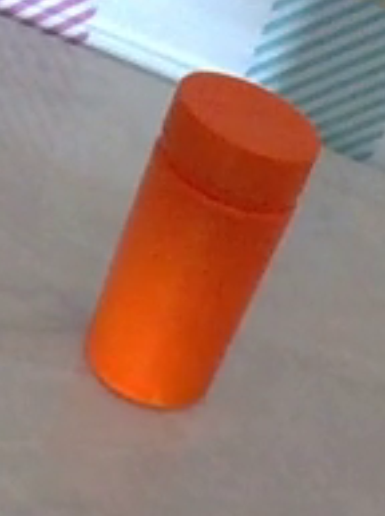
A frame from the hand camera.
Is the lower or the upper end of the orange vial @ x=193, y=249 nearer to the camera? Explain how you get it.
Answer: Ends: upper x=252, y=83; lower x=140, y=403
Axis, lower to upper (right, down, forward): x=0.31, y=-0.82, z=-0.48
Result: The upper end.
